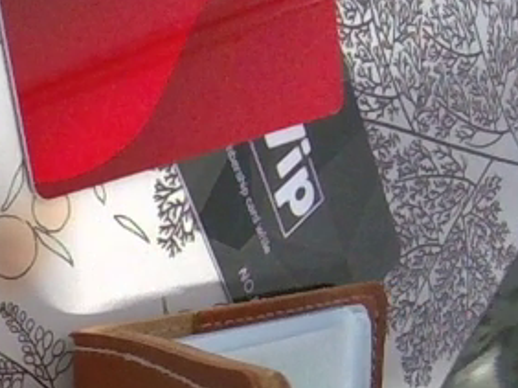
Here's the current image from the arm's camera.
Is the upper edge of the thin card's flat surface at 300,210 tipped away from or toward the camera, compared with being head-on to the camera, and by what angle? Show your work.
Normal (right, down, forward): (0.81, -0.07, -0.58)
Result: Away from the camera by 5 degrees.
